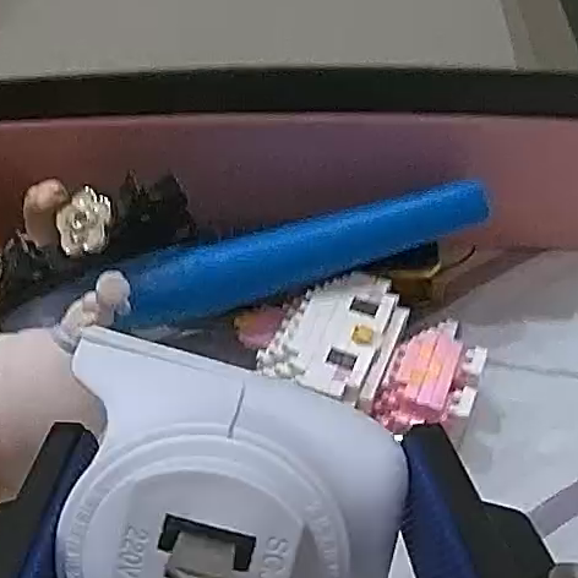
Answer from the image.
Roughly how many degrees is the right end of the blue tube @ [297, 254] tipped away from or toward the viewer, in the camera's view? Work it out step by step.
Ends: right [489, 196]; left [105, 312]
Axis, left to right (right, down, forward): [0.95, -0.29, 0.11]
Result: away by 8°

